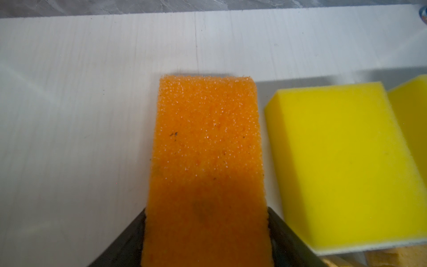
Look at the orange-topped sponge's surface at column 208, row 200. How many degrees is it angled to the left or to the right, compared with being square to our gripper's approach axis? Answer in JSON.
{"direction": "right", "degrees": 1}

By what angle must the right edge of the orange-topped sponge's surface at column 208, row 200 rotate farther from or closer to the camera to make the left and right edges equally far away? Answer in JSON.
{"turn": "closer", "degrees": 2}

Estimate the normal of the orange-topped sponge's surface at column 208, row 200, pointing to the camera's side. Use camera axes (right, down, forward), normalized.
(0.06, -0.27, -0.96)

